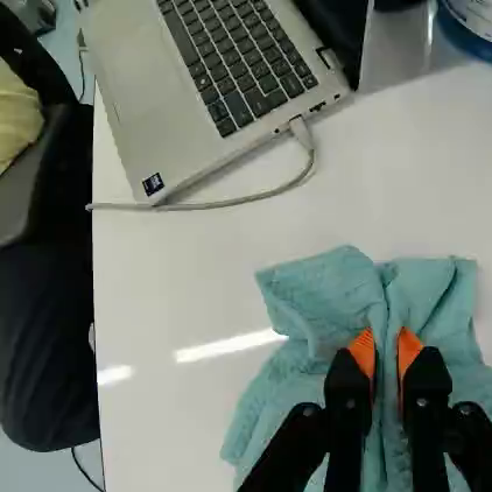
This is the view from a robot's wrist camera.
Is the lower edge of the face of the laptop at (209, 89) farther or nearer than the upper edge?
Nearer
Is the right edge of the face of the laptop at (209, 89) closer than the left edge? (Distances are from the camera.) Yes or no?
Yes
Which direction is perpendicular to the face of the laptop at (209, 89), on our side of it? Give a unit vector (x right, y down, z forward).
[-0.51, -0.33, -0.80]
